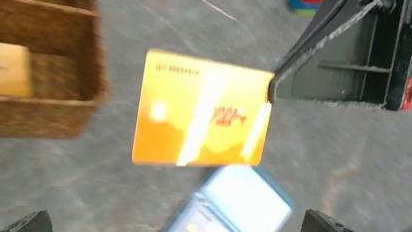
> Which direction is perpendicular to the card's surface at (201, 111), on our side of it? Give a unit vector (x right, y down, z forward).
[0.53, 0.25, -0.81]
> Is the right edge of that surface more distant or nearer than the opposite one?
more distant
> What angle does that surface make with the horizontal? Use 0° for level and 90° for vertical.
39°
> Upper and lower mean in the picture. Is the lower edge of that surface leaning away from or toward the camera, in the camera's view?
away from the camera
